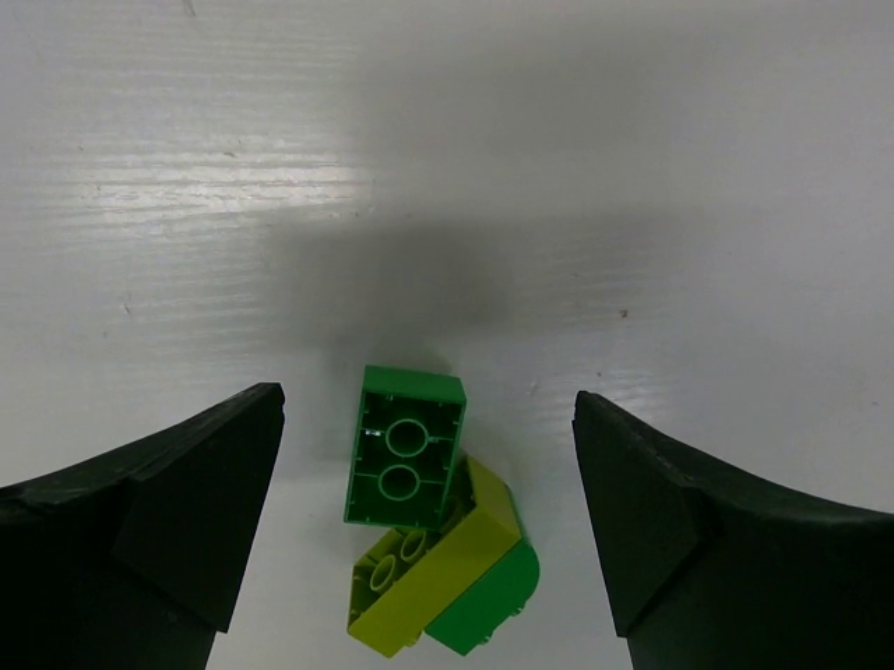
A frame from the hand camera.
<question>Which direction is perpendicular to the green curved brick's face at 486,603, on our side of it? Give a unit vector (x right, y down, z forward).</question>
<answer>x=0.11, y=0.31, z=-0.94</answer>
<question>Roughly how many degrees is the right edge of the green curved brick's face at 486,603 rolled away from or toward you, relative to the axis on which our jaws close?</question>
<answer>7 degrees away</answer>
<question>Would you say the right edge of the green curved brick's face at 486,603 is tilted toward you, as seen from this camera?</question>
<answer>no</answer>
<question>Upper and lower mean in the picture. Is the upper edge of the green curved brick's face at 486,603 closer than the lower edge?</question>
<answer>yes</answer>
